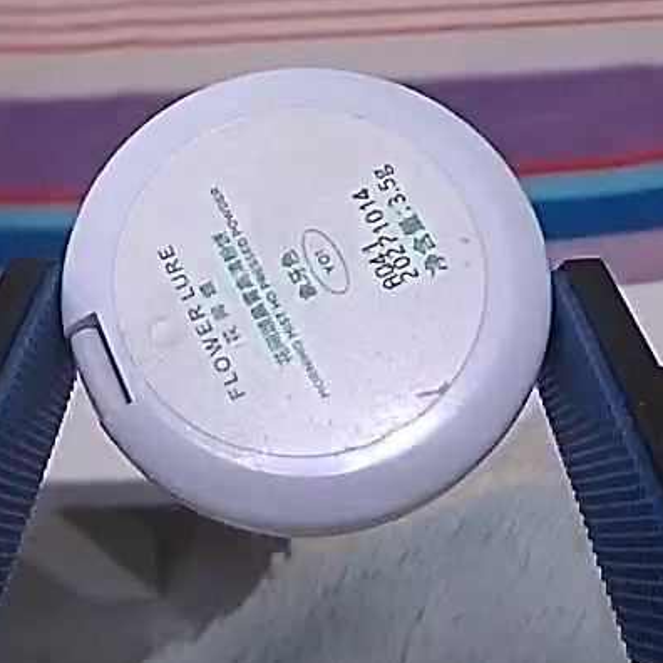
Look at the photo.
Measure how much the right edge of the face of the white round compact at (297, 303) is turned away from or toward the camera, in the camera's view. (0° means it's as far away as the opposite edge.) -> 3° toward the camera
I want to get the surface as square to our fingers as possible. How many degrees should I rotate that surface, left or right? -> turn it 5° right
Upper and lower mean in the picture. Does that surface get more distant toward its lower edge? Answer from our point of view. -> no
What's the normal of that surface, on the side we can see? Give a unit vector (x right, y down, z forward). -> (-0.01, -0.22, -0.97)
